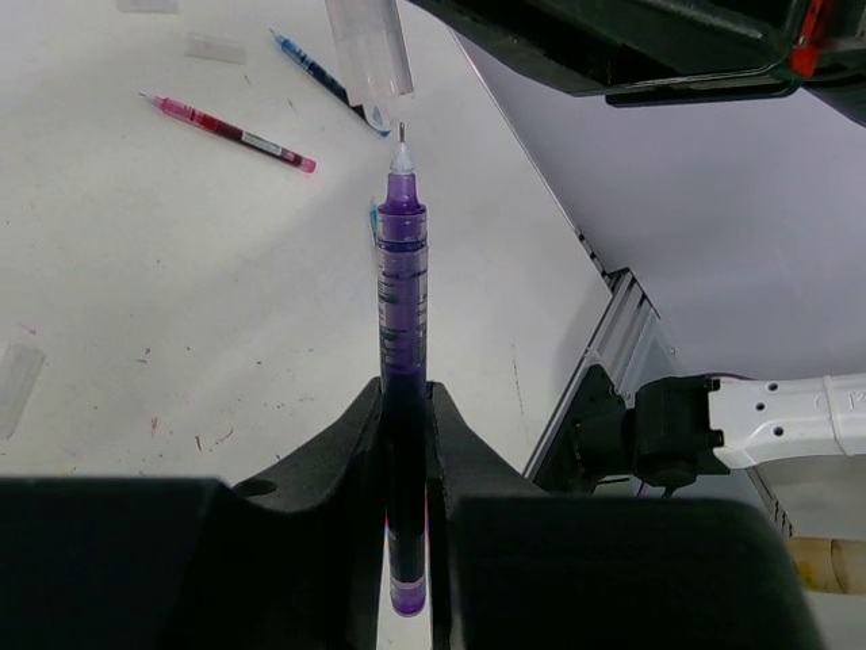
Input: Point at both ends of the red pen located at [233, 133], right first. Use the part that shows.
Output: [315, 168] and [140, 94]
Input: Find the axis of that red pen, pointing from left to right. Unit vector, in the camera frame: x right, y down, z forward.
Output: x=0.77, y=0.20, z=0.61
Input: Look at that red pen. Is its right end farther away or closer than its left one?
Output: Farther away
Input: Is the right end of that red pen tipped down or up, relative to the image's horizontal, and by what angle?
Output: 23° down
